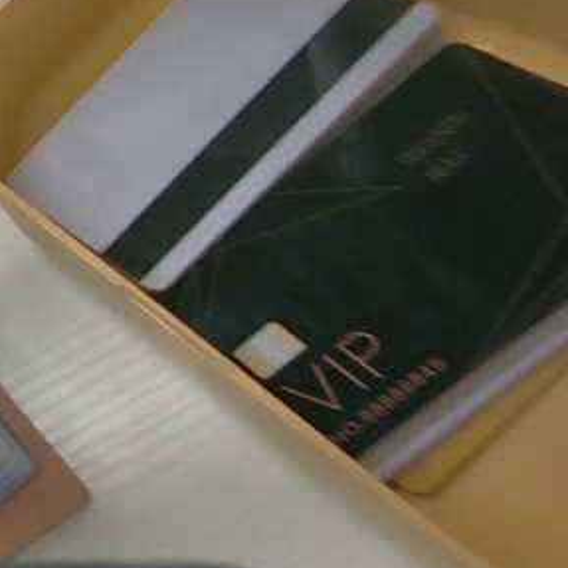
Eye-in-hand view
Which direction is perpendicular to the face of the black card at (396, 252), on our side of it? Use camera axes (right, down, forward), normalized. x=-0.05, y=-0.36, z=-0.93
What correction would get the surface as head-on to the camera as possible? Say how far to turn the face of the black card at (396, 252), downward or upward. turn it 23 degrees downward
